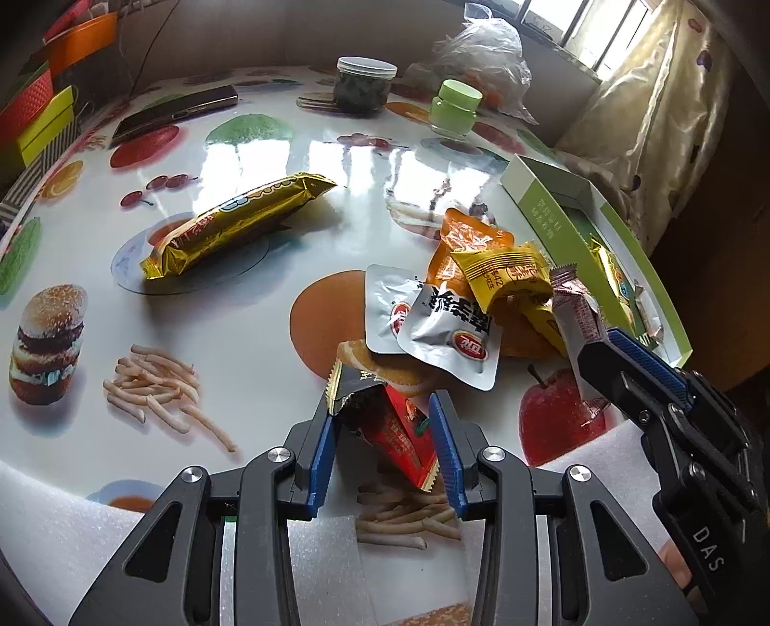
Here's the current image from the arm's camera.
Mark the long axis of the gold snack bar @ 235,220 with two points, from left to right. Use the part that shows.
144,275 and 333,177
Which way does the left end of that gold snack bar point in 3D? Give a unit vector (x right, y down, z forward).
(-0.68, 0.53, -0.51)
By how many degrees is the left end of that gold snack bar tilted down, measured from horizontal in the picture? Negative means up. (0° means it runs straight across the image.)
27
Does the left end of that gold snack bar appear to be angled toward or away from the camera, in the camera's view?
toward the camera
